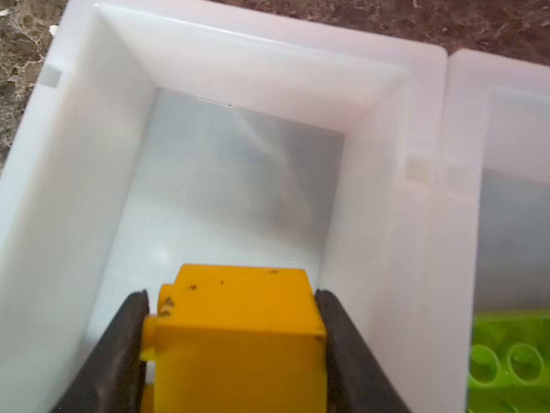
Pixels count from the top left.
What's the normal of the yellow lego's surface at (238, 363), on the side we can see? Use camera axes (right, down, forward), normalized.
x=0.09, y=0.26, z=-0.96
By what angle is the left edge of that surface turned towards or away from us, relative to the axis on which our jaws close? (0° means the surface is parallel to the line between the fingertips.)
Away from us by 3°
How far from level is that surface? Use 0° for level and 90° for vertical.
17°
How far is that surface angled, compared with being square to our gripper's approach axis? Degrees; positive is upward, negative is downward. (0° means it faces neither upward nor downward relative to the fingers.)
26
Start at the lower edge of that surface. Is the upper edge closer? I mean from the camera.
Yes
